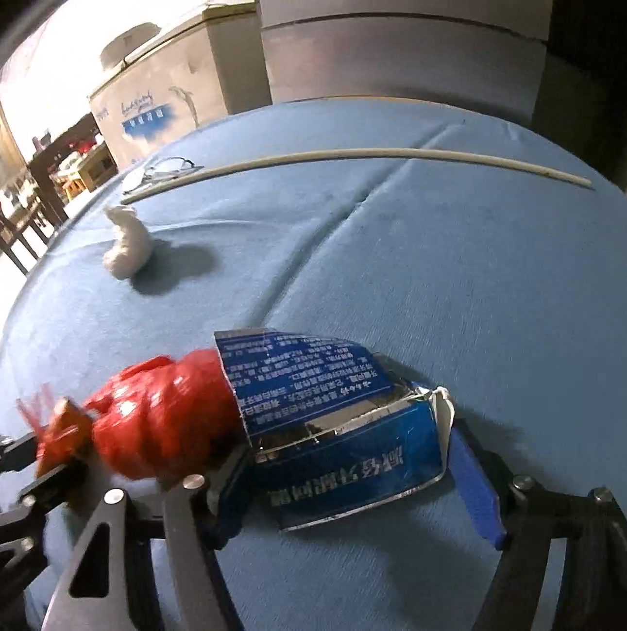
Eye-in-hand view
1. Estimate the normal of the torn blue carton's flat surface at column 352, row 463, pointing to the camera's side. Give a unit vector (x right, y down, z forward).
x=0.04, y=-0.22, z=-0.98
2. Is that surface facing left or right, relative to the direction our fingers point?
Right
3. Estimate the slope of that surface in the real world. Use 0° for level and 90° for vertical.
26 degrees
